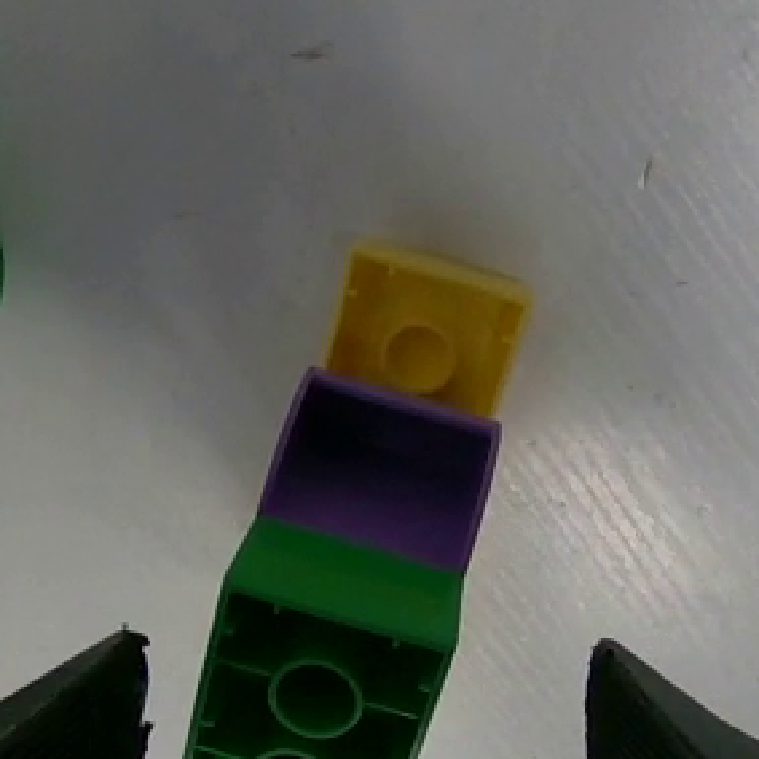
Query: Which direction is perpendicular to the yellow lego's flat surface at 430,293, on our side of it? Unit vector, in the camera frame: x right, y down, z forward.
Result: x=-0.18, y=0.27, z=-0.94
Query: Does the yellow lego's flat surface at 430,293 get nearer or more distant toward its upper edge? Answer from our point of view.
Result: nearer
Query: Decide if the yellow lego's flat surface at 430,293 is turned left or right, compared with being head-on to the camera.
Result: left
